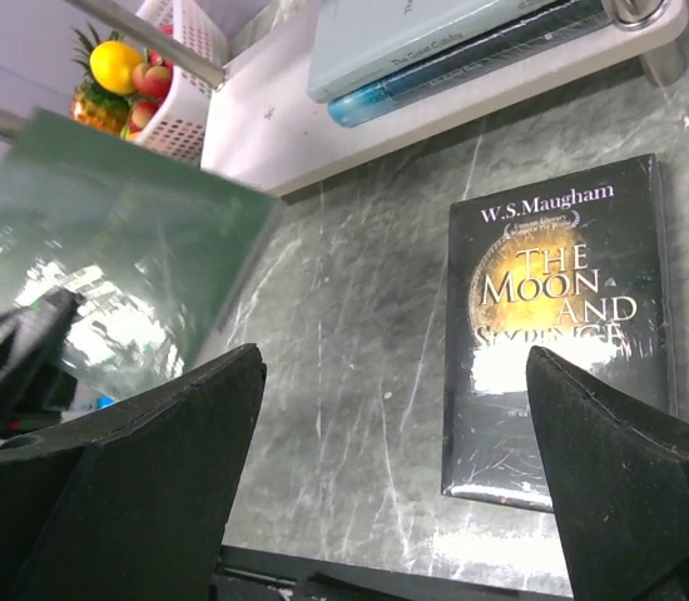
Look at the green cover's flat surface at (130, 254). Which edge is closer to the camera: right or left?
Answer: The right edge.
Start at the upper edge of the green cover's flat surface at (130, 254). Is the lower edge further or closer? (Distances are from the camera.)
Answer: Closer.
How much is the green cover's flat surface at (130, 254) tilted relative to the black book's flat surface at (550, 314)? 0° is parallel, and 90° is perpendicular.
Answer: 27°.
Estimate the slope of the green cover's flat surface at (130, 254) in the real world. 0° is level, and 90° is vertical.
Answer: 27°.
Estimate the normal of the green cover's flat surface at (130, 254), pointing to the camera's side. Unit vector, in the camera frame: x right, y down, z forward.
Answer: [-0.32, -0.19, -0.93]
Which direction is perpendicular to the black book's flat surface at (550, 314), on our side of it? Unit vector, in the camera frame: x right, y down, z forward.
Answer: [-0.71, -0.20, -0.68]
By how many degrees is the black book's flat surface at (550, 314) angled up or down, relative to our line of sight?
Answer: Up by 11°.
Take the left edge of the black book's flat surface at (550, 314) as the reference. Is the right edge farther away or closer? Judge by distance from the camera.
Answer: Closer.
